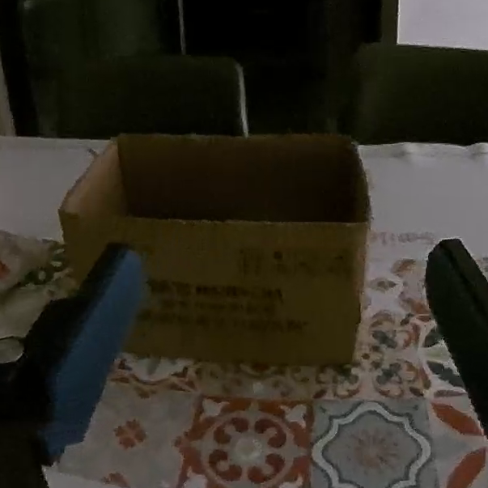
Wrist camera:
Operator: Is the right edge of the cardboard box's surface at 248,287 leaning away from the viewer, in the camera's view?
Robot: No
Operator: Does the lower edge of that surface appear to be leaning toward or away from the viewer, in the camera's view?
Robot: Away from the viewer
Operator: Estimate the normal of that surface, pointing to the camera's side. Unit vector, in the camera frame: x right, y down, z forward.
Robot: [-0.12, 0.60, -0.79]
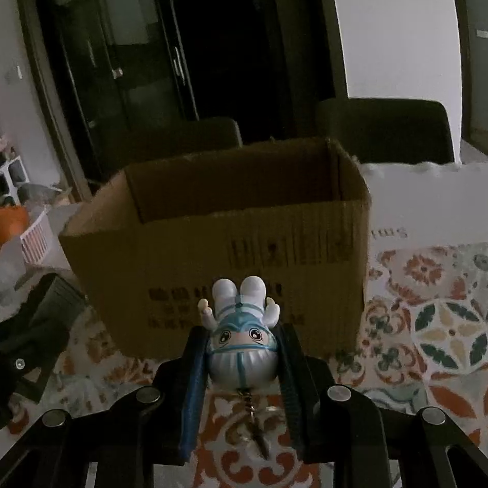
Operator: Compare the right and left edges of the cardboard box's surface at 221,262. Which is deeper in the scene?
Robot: The left edge
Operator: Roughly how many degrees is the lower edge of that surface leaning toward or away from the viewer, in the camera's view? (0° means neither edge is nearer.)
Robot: Away from the viewer by 38 deg
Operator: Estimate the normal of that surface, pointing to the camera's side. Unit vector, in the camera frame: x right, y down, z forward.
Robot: [-0.10, 0.56, -0.82]
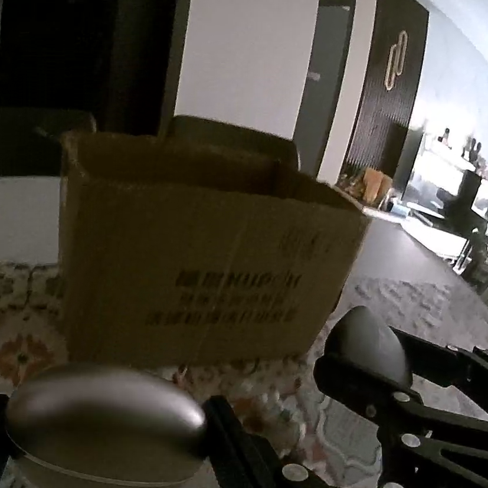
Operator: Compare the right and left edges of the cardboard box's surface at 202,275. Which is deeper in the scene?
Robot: The right edge
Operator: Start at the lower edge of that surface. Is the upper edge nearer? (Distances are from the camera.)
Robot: Yes
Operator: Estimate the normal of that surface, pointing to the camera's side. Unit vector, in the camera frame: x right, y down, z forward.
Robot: [0.42, 0.50, -0.76]
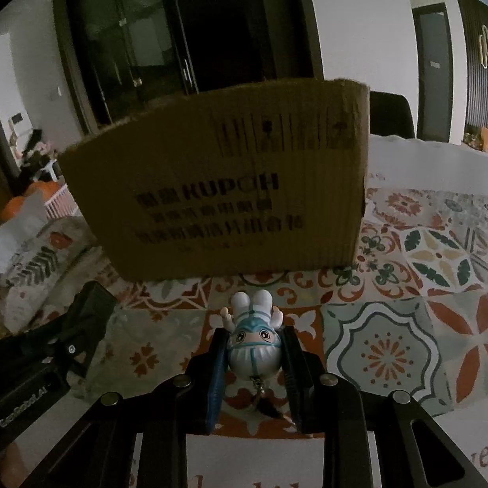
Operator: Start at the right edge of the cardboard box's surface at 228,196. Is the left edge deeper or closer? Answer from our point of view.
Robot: Deeper
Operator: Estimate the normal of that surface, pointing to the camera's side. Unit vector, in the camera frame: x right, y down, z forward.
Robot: [-0.08, 0.65, -0.76]
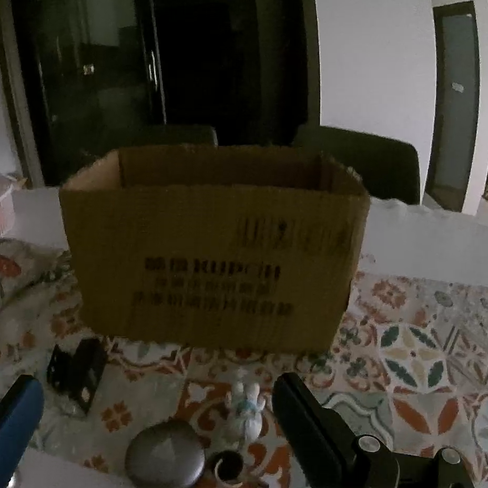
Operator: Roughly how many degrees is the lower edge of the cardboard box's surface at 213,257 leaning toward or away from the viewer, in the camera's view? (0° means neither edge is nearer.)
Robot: Away from the viewer by 32 deg
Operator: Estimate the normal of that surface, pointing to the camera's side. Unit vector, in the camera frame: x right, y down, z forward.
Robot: [-0.03, 0.49, -0.87]
